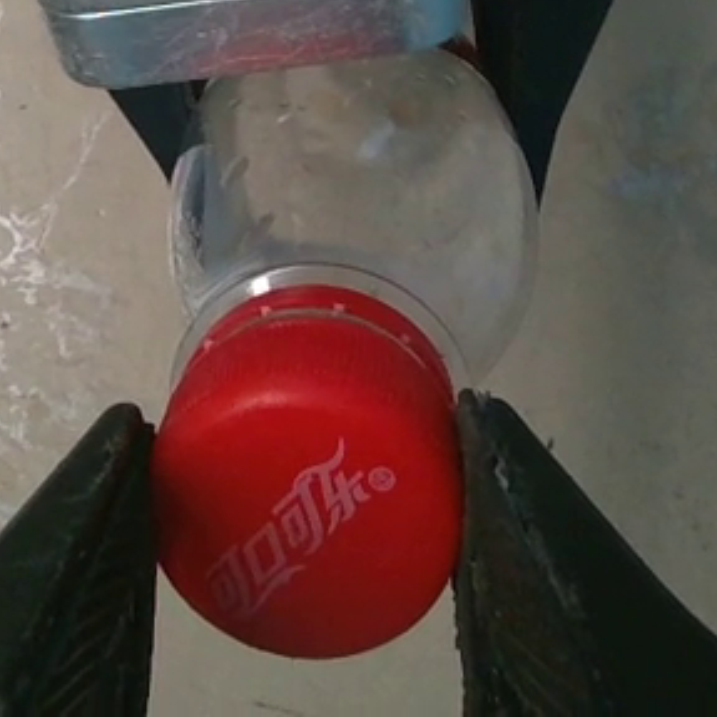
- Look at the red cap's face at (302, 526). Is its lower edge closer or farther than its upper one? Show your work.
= Normal (right, down, forward): [0.00, 0.50, -0.87]
Result: Farther.
